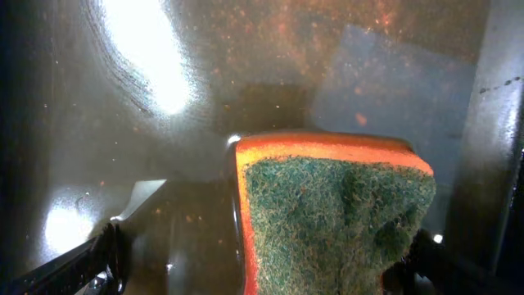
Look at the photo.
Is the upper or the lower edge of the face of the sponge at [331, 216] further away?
lower

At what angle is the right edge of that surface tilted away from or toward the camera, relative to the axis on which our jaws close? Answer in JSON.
{"direction": "toward", "degrees": 2}

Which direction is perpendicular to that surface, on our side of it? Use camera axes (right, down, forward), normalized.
[-0.03, 0.15, -0.99]

